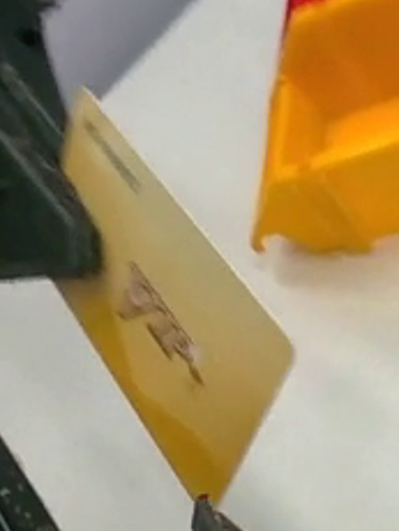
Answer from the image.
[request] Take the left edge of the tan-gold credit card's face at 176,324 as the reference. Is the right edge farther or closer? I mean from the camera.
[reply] Closer.
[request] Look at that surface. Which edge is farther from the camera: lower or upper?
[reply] Lower.
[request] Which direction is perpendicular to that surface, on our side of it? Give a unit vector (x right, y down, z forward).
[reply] [-0.80, 0.10, -0.60]
